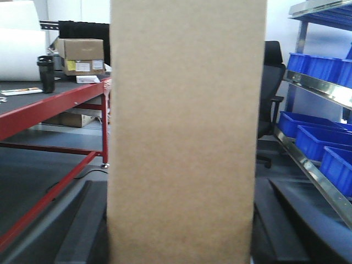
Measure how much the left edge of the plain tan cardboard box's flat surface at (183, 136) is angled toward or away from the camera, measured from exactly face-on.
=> Toward by 3°.
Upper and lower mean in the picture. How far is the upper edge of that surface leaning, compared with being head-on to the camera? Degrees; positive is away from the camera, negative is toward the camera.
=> -7
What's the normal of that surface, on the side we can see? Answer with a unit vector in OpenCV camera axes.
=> (0.02, 0.11, -0.99)
